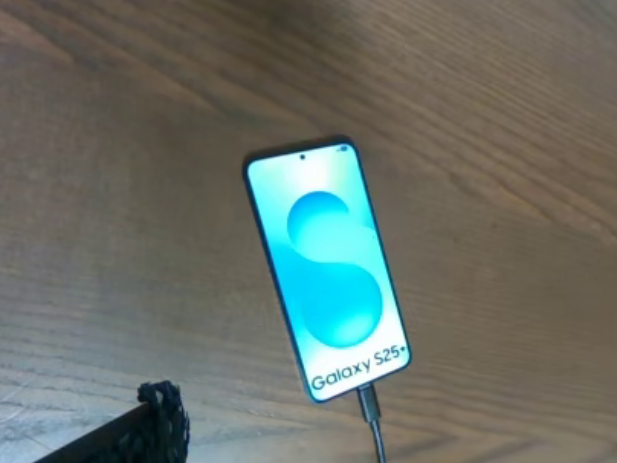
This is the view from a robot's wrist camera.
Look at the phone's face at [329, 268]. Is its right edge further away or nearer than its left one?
Further away.
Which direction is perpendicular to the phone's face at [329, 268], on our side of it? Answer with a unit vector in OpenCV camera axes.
x=0.25, y=-0.07, z=-0.96
